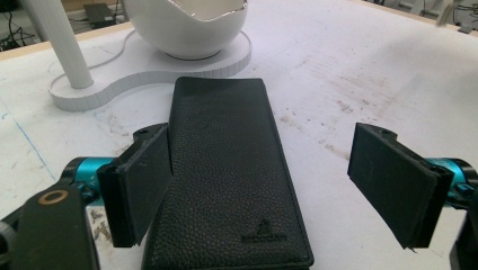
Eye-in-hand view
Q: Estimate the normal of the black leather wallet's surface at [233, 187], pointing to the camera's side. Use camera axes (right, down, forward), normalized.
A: (0.07, -0.71, -0.70)
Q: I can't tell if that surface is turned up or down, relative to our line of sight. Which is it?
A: Up
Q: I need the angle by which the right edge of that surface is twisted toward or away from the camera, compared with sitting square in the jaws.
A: 4 degrees away from the camera
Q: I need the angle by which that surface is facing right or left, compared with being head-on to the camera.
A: 4 degrees right
